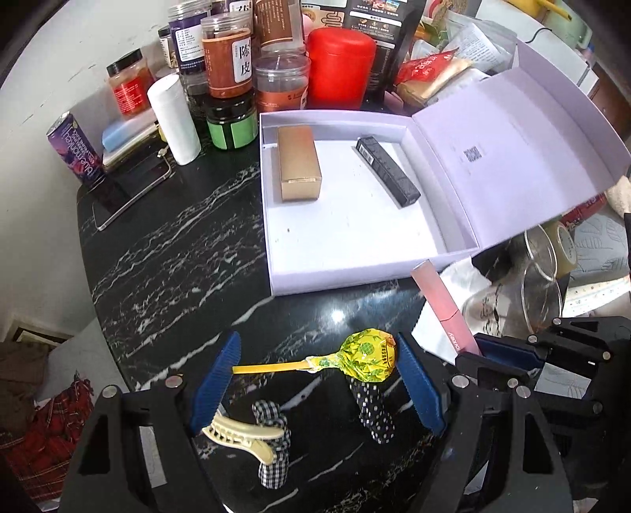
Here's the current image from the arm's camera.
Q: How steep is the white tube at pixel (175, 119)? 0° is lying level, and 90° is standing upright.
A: 89°
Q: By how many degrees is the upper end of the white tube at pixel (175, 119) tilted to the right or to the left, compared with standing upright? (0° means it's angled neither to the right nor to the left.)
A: 0°
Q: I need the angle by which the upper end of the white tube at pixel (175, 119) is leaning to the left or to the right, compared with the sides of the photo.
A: 20° left
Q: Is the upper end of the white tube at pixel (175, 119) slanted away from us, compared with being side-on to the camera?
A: No
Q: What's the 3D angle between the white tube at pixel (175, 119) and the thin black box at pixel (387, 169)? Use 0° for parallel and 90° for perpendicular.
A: 89°
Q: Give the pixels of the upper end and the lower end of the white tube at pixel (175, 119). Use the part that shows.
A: (161, 78) and (192, 161)
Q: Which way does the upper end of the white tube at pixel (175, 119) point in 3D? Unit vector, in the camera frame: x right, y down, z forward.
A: (0.10, -0.37, -0.92)
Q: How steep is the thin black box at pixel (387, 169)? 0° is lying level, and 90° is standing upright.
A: 0°
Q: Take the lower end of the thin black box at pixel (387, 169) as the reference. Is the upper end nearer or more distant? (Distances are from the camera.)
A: More distant
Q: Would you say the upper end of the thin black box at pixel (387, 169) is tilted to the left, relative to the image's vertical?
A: Yes
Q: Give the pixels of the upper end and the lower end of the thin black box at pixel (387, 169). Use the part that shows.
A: (360, 137) and (412, 203)
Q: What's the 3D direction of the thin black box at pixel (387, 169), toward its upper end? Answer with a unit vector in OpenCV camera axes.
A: (-0.44, -0.84, 0.30)
